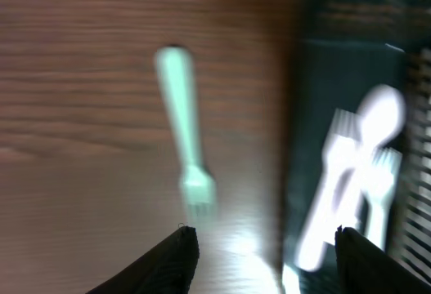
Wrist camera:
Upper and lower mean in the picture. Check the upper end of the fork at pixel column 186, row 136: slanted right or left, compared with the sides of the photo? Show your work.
Ends: upper column 168, row 47; lower column 204, row 220
Result: left
